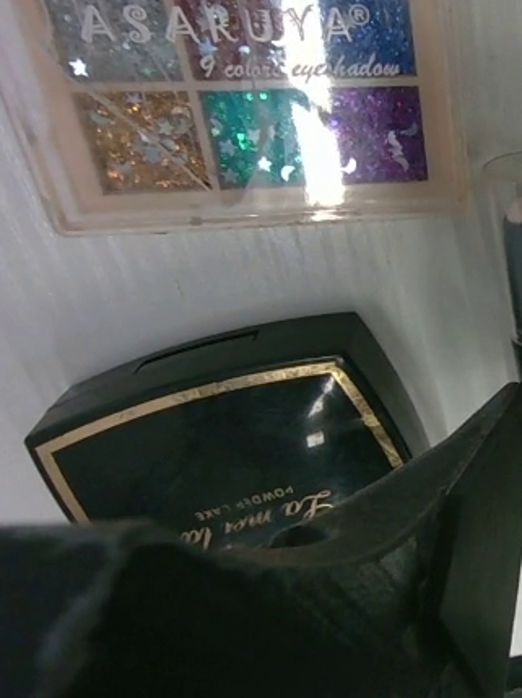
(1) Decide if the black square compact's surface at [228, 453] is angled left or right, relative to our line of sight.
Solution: left
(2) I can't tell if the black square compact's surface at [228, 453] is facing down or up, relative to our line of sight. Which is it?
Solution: down
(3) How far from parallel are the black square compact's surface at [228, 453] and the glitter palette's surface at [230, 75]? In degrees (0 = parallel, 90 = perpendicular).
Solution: 3°
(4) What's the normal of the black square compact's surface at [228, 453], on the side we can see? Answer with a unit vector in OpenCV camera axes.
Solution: [-0.24, 0.44, -0.87]
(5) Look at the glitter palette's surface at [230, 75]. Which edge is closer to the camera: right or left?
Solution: the right edge
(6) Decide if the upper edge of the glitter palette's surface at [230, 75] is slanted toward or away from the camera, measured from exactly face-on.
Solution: toward the camera
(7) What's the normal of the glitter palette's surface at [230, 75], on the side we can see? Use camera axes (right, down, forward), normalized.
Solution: [-0.25, 0.49, -0.84]
